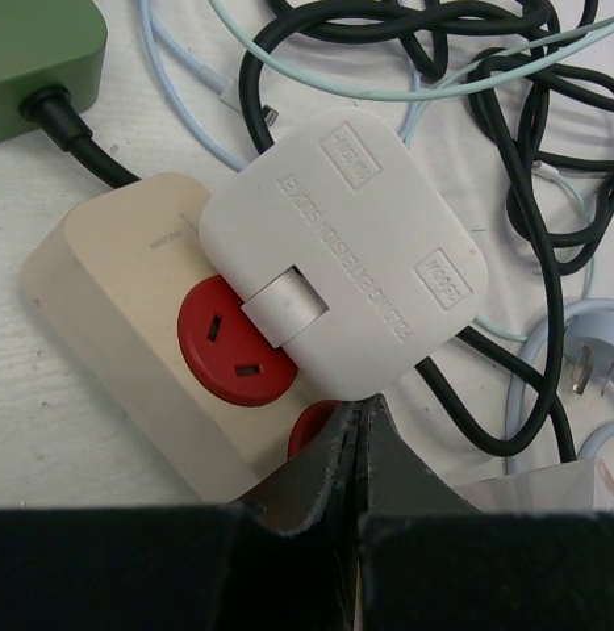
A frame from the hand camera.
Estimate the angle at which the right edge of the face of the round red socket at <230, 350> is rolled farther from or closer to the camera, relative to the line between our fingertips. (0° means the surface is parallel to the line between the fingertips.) farther from the camera by 40°
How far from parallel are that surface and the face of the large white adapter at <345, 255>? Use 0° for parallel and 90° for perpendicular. 51°
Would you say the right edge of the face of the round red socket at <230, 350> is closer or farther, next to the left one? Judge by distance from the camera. farther
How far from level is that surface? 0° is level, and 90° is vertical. 11°
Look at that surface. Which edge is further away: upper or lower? the upper edge
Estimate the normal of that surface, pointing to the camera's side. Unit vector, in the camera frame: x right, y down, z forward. [0.53, -0.34, -0.78]
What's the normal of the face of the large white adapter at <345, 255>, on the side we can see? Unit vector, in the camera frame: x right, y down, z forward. [-0.13, 0.18, -0.97]
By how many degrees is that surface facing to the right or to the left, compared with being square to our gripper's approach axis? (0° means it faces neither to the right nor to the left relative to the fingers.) to the right by 1°
